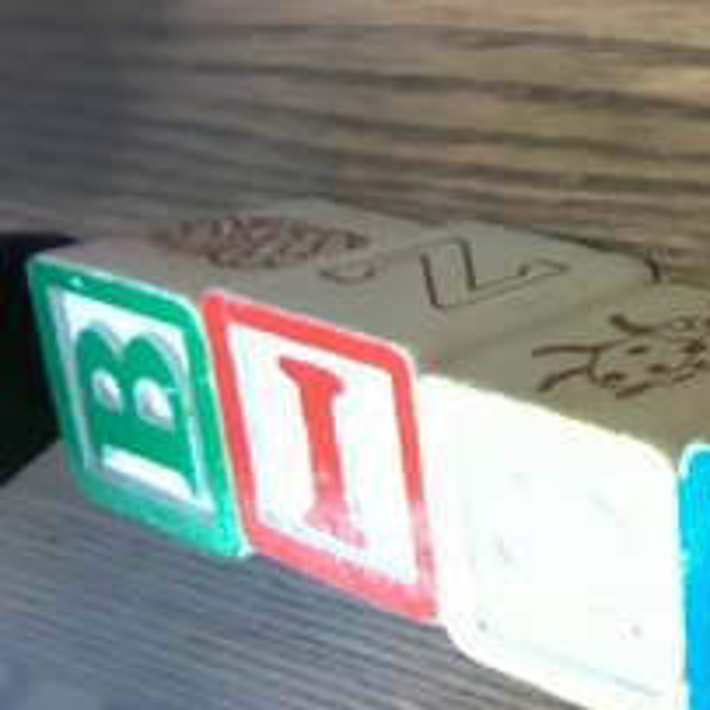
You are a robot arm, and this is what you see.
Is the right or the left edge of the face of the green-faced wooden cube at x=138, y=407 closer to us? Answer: right
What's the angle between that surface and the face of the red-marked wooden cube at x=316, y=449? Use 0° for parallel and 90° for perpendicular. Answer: 1 degree
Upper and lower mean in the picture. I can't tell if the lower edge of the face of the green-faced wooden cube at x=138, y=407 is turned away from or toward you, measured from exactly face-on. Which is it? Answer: away
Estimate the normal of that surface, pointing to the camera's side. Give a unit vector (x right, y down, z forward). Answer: [-0.80, 0.30, -0.52]
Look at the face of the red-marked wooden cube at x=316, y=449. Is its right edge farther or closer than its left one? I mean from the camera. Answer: closer
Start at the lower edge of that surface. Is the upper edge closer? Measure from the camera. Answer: yes
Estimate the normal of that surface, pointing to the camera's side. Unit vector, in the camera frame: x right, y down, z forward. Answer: [-0.81, 0.28, -0.51]
